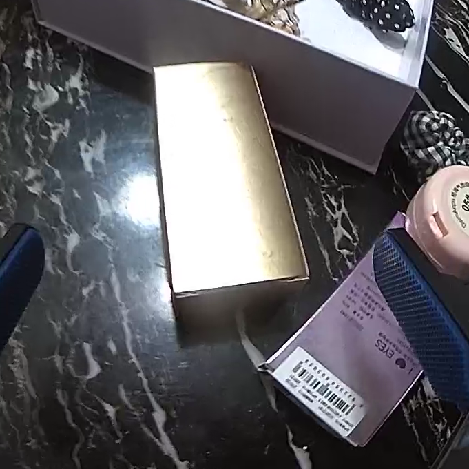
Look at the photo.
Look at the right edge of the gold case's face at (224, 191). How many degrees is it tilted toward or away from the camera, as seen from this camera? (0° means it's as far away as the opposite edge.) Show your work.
Normal (right, down, forward): [0.13, -0.39, -0.91]
Result: away by 7°
